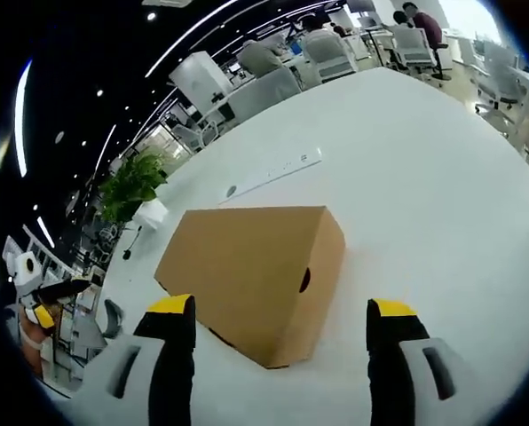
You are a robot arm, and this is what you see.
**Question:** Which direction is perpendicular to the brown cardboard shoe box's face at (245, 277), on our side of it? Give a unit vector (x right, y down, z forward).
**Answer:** (-0.52, -0.56, -0.64)

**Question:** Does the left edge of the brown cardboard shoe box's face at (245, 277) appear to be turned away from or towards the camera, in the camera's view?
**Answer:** Away.

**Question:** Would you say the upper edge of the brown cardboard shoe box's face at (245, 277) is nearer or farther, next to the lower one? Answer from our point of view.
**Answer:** Farther.

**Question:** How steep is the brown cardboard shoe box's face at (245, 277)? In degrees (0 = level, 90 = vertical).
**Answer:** 1°.

